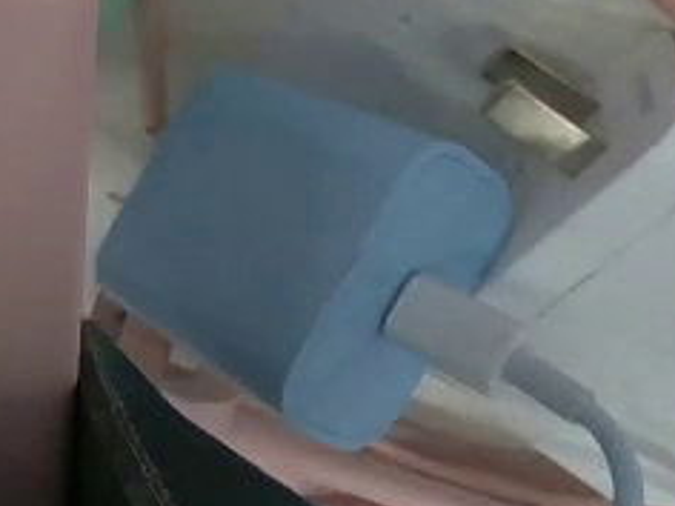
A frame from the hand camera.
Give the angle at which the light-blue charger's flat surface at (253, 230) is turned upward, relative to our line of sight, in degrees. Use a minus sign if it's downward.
20
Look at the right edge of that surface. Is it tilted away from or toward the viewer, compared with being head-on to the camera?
Toward.
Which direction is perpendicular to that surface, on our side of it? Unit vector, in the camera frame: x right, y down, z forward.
[-0.42, -0.29, -0.86]
